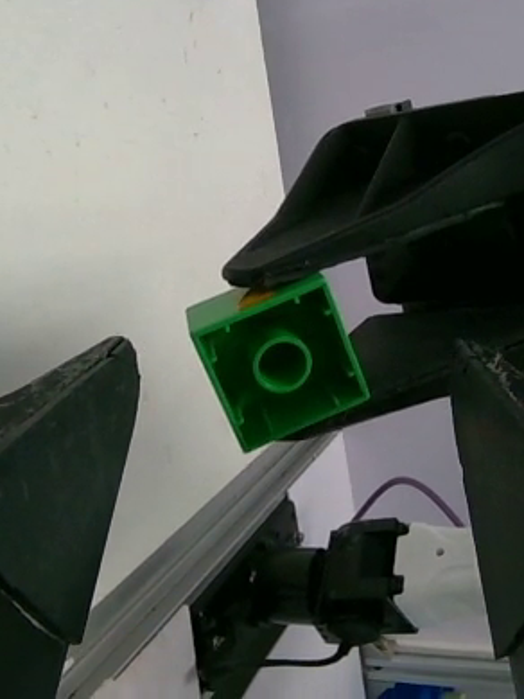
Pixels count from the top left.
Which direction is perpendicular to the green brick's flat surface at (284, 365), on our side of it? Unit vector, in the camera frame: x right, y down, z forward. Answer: (0.08, 0.32, -0.94)
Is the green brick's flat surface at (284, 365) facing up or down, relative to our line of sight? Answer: Down
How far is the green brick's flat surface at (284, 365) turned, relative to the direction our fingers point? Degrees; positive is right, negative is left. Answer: 12
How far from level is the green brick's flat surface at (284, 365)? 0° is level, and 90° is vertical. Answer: 64°
